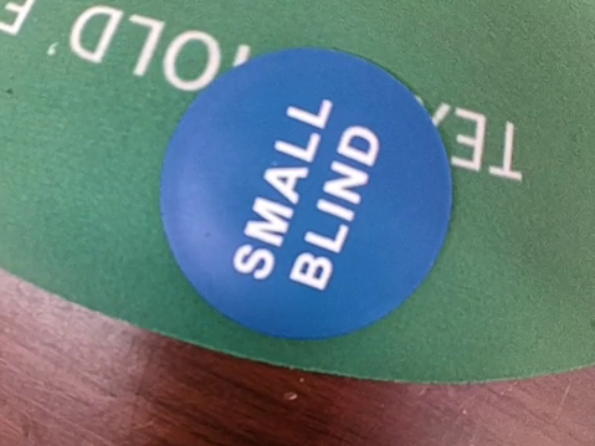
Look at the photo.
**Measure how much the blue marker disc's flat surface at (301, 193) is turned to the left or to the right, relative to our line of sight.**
6 deg to the right

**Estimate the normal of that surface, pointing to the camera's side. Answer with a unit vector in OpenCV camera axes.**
x=0.10, y=0.12, z=-0.99

